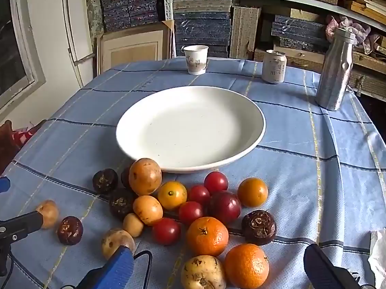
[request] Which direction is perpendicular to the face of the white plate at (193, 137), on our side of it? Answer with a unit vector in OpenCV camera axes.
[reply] [-0.07, -0.77, -0.64]
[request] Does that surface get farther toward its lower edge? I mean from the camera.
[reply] nope
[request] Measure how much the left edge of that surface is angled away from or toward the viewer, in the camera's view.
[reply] away by 6°
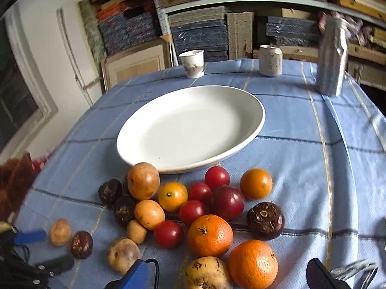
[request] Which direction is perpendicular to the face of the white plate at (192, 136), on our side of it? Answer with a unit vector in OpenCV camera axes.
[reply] [-0.21, -0.76, -0.62]
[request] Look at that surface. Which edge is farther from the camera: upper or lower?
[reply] upper
